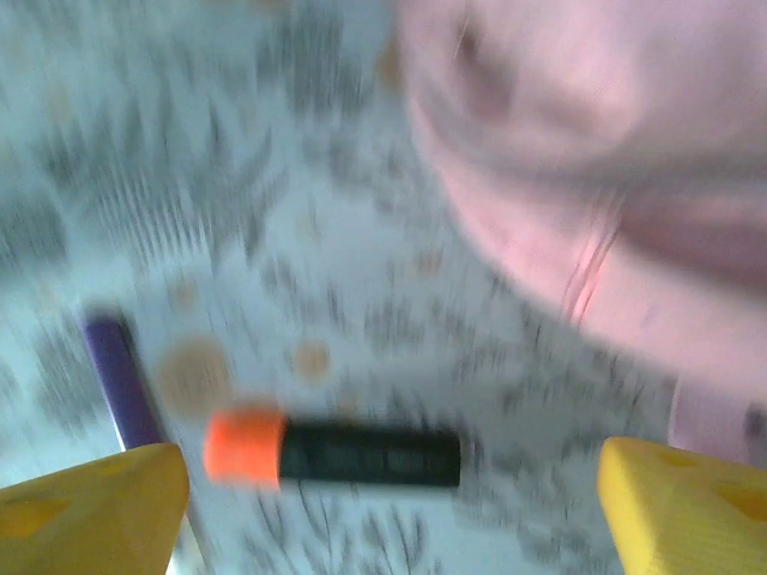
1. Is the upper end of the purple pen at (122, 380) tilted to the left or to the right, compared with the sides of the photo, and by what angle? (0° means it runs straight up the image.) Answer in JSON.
{"direction": "left", "degrees": 19}
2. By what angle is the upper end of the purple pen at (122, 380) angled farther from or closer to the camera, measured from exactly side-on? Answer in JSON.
{"direction": "farther", "degrees": 19}
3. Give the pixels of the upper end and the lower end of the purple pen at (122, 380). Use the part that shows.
(99, 310) and (146, 449)
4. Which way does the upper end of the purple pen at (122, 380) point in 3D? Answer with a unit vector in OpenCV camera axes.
x=-0.46, y=-0.84, z=0.29
